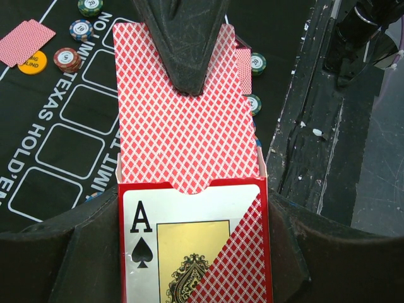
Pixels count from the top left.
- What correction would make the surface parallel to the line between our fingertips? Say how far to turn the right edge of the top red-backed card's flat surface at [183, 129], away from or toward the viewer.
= turn it toward the viewer by 1°
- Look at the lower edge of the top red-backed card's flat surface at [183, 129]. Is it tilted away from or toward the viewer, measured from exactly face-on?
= toward
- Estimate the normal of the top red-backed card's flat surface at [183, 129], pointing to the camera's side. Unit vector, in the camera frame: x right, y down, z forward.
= x=0.04, y=-0.27, z=-0.96
